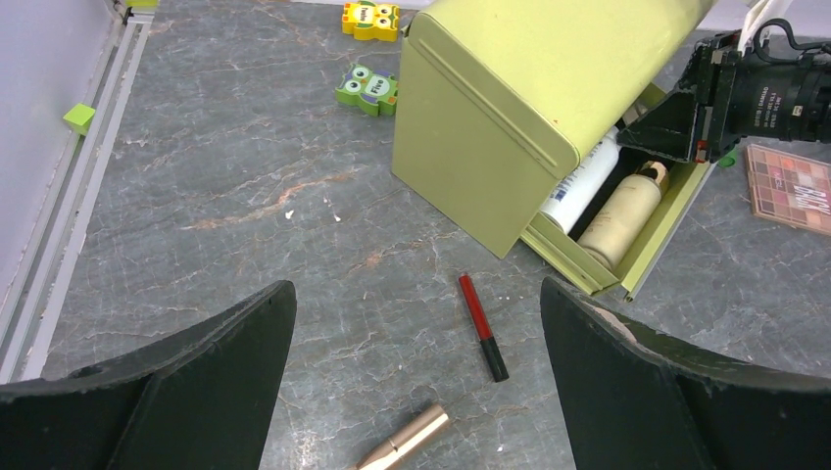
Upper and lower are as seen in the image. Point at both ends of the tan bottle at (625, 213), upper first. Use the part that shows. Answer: (660, 163) and (592, 259)
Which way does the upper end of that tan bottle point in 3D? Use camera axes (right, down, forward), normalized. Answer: [0.65, -0.66, 0.38]
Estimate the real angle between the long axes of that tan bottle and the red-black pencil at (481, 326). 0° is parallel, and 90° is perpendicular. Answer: 58°
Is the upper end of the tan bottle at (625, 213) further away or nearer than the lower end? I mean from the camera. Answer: further away
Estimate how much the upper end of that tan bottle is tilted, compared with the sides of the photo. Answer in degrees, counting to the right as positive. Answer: 35
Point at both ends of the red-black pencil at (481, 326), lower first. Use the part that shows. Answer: (502, 380) and (462, 274)
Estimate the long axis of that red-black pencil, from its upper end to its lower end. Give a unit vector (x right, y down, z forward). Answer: [0.29, 0.87, -0.40]
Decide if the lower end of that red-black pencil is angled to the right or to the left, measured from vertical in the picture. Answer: to the right
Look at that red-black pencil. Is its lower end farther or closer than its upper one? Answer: closer
